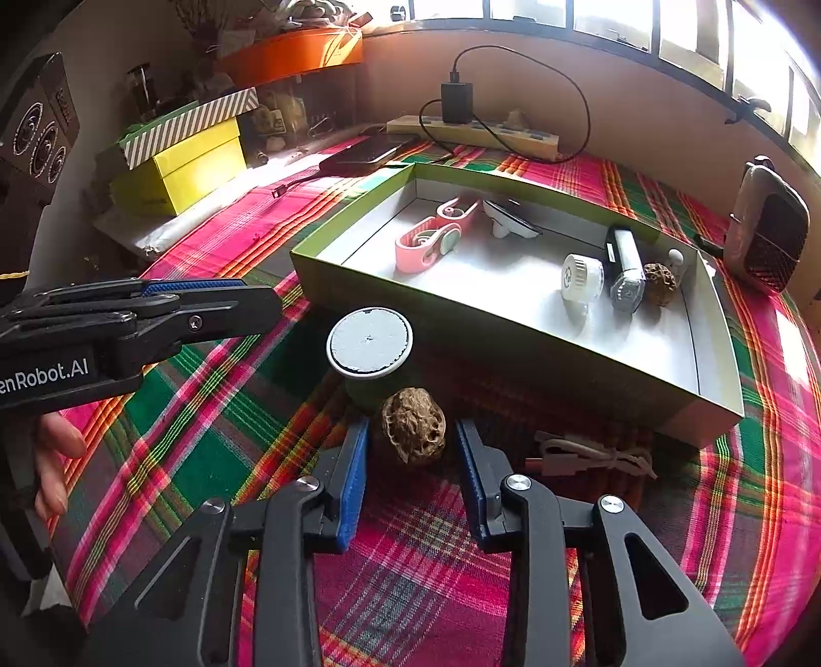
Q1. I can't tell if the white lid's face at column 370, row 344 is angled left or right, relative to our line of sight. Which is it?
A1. Left

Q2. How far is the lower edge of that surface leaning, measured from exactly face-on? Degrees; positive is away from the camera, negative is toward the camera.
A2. -37

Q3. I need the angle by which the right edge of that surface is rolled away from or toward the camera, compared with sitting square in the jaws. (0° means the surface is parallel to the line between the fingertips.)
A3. 7 degrees toward the camera

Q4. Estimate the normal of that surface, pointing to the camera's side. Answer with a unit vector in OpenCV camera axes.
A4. (-0.11, -0.62, -0.78)

